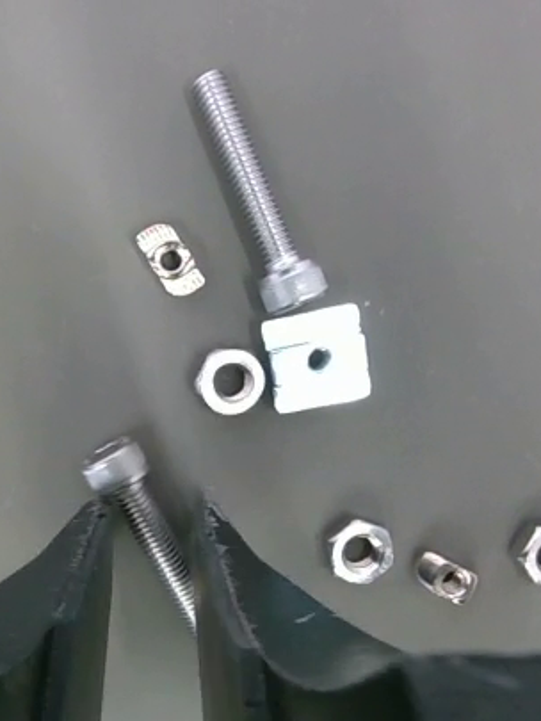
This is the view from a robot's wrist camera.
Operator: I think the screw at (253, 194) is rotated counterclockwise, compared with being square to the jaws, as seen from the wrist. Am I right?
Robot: yes
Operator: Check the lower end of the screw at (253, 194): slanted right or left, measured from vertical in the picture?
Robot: right
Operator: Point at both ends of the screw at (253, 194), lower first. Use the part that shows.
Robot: (301, 304) and (201, 76)
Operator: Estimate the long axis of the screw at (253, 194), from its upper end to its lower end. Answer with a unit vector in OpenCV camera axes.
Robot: (0.40, 0.92, 0.03)
